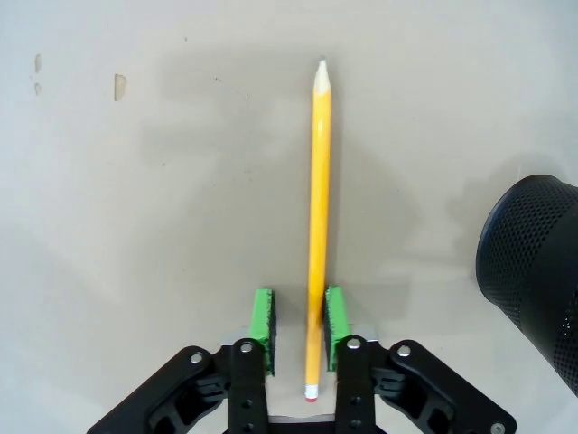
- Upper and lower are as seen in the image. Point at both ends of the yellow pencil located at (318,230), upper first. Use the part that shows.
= (321,59) and (310,401)
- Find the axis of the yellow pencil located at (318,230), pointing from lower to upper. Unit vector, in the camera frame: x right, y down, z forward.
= x=0.00, y=-0.96, z=-0.29
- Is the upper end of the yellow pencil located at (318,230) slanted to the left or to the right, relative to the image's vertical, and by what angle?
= to the right by 2°
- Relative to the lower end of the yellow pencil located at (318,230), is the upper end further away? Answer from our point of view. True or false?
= false
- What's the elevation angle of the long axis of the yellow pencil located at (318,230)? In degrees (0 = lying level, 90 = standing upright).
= 0°
